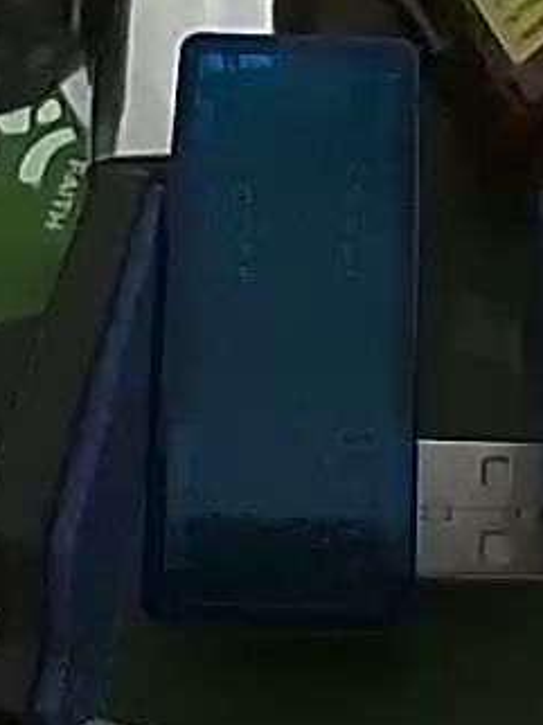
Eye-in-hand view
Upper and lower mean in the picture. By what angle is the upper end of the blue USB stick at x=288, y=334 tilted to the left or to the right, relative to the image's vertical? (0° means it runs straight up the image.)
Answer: 3 degrees right
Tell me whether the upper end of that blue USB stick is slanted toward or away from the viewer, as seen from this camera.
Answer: Away
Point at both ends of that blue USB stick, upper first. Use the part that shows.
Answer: x=302, y=34 and x=274, y=632
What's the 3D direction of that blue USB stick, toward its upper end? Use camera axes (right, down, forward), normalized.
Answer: x=0.05, y=-0.98, z=0.17
